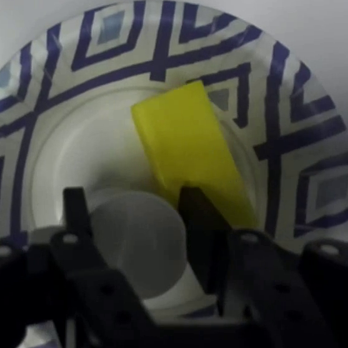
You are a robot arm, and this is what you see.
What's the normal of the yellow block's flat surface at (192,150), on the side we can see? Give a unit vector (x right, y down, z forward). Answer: (0.10, -0.06, -0.99)
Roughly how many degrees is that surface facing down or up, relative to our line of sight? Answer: Up by 6 deg.
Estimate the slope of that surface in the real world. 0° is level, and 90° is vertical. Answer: 2 deg.
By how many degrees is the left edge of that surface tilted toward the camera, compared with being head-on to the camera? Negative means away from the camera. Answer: 8
